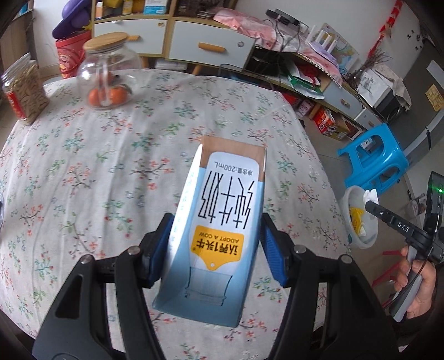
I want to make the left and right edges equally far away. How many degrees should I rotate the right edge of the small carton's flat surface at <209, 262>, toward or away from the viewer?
Turn it toward the viewer by 3 deg
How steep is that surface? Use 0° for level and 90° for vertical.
11 deg
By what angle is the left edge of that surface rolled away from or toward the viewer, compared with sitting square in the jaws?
Toward the viewer by 5 deg
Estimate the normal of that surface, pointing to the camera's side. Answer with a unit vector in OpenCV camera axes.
[0.13, -0.44, -0.89]
